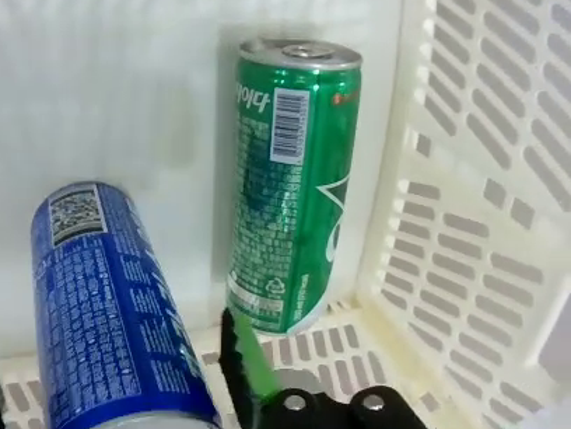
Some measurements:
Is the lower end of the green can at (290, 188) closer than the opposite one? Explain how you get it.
Ends: lower (269, 334); upper (304, 39)
Axis, upper to lower (right, down, forward): [-0.11, 0.88, 0.47]
Result: No
